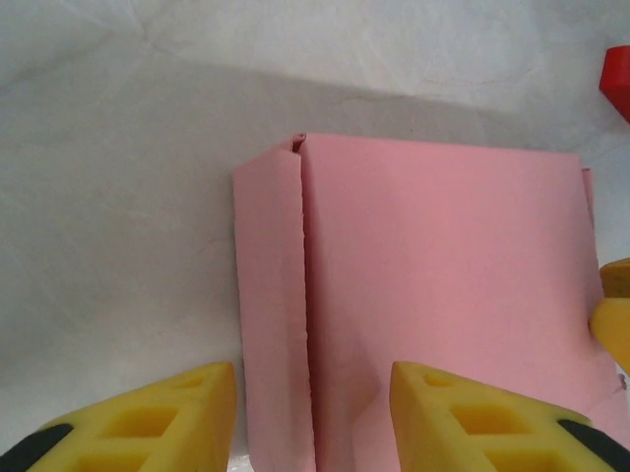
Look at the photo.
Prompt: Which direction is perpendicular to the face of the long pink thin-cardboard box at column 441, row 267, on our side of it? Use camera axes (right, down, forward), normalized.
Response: (0.52, -0.08, -0.85)

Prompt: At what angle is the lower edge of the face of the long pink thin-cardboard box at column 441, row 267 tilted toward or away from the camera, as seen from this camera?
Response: 2 degrees toward.

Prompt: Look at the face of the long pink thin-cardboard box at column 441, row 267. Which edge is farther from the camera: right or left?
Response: Right.

